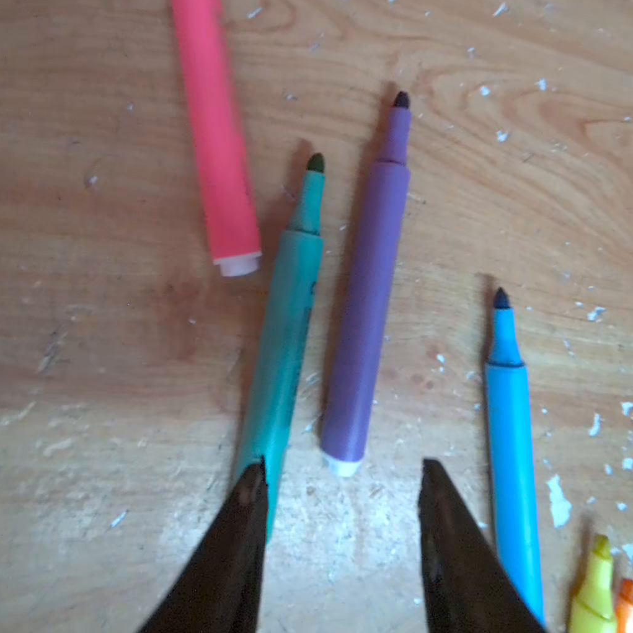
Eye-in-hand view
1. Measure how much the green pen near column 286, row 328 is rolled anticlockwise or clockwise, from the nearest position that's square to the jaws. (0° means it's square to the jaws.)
13 degrees clockwise.
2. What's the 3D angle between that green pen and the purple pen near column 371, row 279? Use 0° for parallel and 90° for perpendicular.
1 degree.
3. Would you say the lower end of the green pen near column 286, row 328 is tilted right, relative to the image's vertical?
No.
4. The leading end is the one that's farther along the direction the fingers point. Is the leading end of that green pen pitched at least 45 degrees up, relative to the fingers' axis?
Yes.
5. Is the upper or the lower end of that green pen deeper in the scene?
Lower.
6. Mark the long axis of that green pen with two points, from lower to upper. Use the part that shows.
column 248, row 534 and column 319, row 153
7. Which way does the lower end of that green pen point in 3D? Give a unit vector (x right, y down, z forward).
[-0.19, 0.98, 0.10]
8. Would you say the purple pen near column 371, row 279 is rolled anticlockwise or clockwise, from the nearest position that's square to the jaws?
Clockwise.
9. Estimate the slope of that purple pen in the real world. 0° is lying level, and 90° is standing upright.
1 degree.
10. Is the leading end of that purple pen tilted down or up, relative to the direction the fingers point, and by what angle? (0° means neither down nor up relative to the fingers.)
61 degrees up.
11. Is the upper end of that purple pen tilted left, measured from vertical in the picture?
No.
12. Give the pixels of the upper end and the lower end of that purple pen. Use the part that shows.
column 404, row 92 and column 336, row 475
